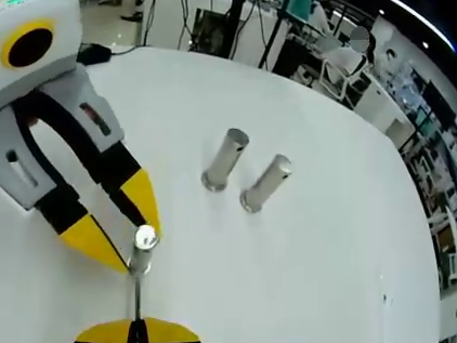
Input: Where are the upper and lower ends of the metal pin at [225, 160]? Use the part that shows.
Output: [240, 130] and [209, 190]
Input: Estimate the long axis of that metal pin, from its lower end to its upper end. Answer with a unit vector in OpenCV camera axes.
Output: (0.37, -0.62, -0.69)
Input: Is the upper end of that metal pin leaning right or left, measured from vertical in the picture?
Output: Right.
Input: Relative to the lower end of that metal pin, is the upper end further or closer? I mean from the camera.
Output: Closer.
